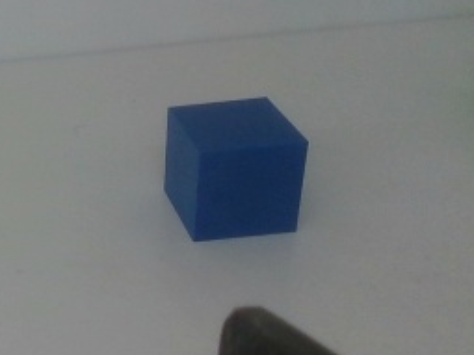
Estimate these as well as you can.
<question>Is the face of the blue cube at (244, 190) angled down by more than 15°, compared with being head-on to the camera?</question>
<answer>yep</answer>
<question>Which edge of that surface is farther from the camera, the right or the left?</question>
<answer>right</answer>
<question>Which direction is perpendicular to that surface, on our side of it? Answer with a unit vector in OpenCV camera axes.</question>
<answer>x=0.34, y=0.56, z=-0.76</answer>
